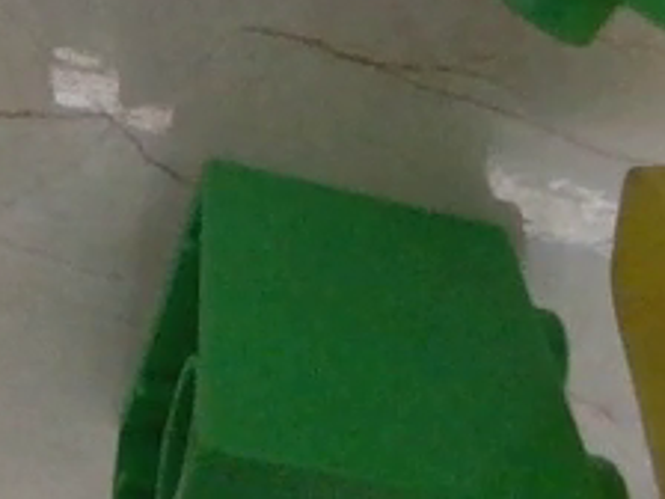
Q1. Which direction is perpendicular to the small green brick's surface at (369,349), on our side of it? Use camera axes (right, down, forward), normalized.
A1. (0.29, -0.75, -0.60)

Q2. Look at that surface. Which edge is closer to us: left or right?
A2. The left edge.

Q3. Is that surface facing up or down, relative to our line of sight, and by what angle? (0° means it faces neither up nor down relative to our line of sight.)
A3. Up by 48 degrees.

